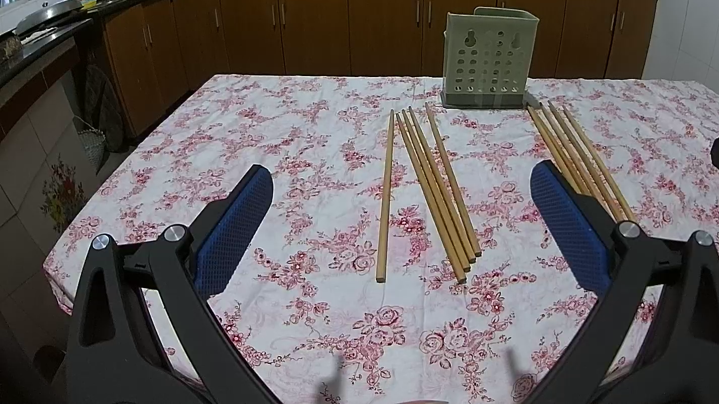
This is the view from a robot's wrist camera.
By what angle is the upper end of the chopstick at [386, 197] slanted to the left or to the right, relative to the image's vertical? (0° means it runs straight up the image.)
To the right by 4°.
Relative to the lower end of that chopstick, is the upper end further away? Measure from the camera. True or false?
True.
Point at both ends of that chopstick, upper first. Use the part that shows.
[392, 110] and [380, 282]
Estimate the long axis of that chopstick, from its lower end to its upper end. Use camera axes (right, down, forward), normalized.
x=0.12, y=-0.73, z=0.67
